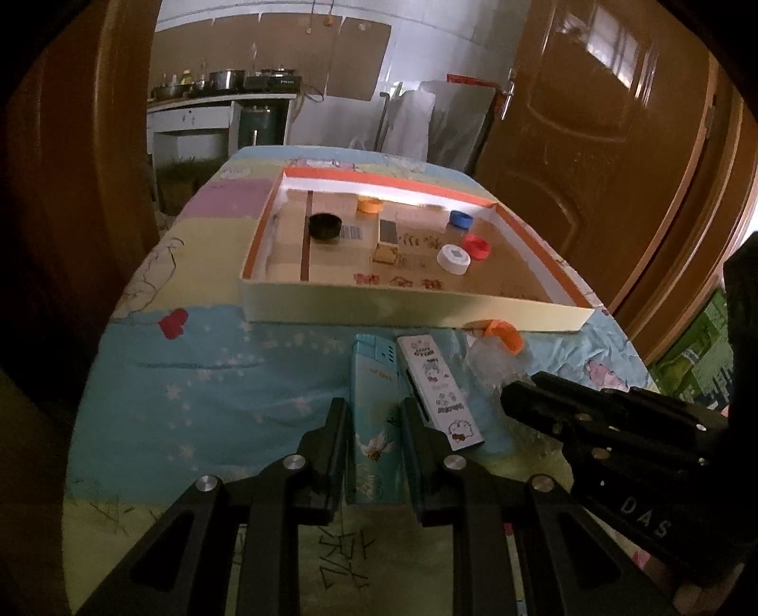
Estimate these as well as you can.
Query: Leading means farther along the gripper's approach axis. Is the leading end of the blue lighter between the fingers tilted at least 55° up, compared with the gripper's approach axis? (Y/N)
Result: N
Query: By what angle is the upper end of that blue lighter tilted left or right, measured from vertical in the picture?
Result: Left by 3°
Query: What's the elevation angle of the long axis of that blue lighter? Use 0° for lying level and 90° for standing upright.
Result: 5°
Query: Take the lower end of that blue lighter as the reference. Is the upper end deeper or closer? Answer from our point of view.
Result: Deeper
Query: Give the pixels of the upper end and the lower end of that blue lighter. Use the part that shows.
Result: (x=370, y=333) and (x=380, y=504)
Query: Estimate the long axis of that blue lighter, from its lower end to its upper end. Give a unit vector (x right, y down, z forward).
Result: [-0.06, -0.75, 0.66]
